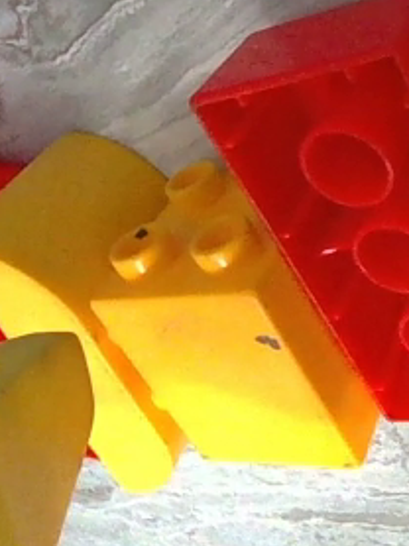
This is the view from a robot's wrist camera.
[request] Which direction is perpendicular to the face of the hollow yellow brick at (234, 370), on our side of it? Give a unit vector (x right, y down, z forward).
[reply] [-0.46, 0.68, -0.57]
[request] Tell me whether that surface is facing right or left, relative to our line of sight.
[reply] Left.
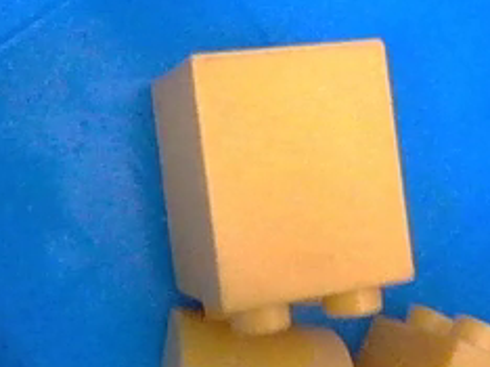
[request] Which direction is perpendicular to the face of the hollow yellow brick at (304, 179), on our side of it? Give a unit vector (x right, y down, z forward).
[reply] [0.28, -0.02, -0.96]
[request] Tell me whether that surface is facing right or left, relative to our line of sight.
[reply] Right.
